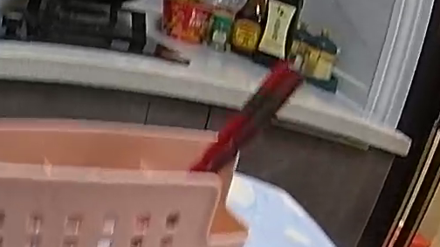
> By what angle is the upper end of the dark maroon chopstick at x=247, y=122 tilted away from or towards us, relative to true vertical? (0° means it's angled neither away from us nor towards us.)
away from us by 14 degrees
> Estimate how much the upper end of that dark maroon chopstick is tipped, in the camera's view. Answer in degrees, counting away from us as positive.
0
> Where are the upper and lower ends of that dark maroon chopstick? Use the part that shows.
x=294, y=68 and x=199, y=176
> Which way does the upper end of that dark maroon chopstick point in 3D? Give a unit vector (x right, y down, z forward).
[0.66, -0.75, -0.04]
